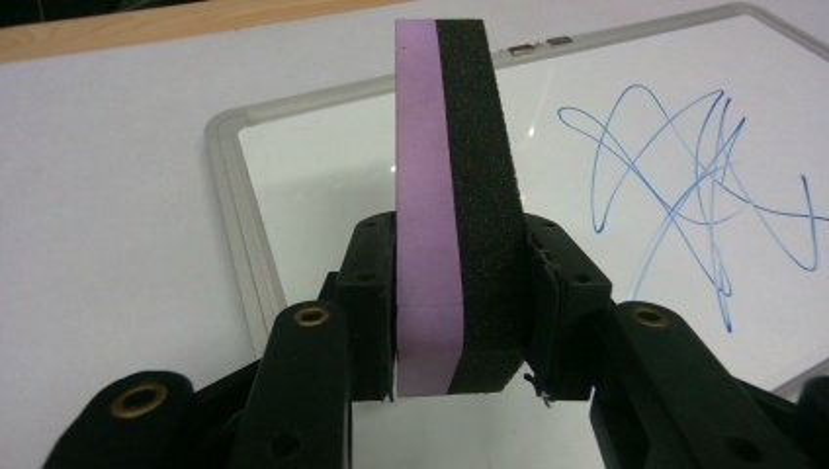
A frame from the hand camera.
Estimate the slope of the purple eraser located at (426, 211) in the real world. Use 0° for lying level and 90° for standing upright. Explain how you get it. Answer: Ends: upper (420, 19); lower (432, 395)
Axis, lower to upper (right, down, forward): (-0.02, -0.91, 0.42)
Up: (0.02, -0.59, -0.81)
Result: 11°.
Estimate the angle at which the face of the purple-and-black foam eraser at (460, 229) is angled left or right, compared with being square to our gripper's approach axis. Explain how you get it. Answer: Normal (right, down, forward): (0.05, -0.41, -0.91)
Fingers: (0.00, -0.30, 0.95)
Result: Right by 4°.
